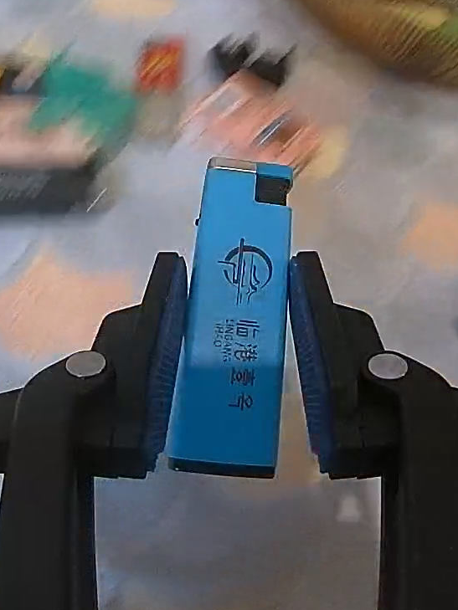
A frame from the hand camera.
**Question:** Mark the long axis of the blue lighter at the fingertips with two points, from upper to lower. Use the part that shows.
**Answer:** 246,159 and 222,474

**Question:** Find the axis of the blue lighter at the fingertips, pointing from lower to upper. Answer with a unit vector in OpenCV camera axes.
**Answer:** [0.08, -0.94, 0.34]

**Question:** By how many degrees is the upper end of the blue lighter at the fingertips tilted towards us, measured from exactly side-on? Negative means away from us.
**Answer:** -20

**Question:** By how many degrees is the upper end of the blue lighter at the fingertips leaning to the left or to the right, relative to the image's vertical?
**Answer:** 4 degrees right

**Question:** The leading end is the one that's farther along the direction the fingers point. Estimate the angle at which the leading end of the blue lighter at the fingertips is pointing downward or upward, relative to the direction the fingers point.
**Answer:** 36 degrees up

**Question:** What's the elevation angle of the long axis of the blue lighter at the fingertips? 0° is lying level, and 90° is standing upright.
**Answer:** 7 degrees

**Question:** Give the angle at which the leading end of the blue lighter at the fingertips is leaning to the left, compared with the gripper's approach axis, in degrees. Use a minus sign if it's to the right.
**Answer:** -5

